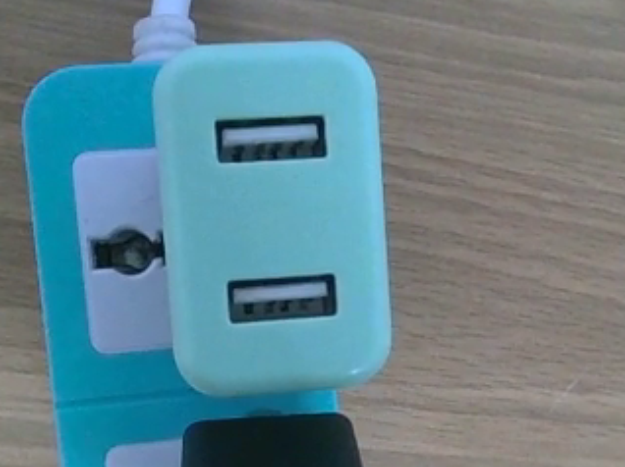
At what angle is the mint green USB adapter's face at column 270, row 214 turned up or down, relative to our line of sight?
up by 6 degrees
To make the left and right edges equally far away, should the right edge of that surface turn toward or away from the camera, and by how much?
turn it toward the camera by 4 degrees
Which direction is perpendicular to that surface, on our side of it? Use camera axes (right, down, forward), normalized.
x=0.13, y=-0.08, z=-0.99
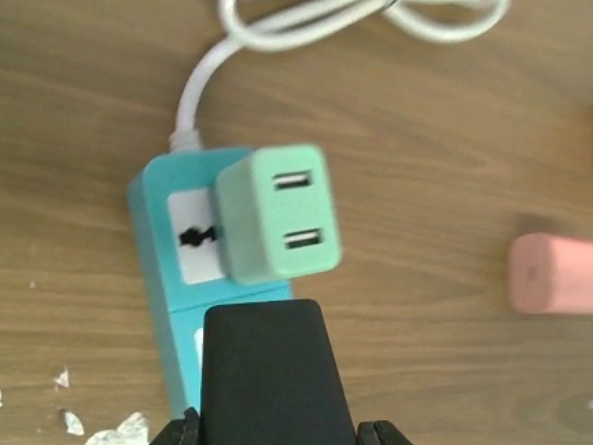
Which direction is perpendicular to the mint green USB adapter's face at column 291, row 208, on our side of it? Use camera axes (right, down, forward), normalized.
x=0.42, y=-0.15, z=-0.90
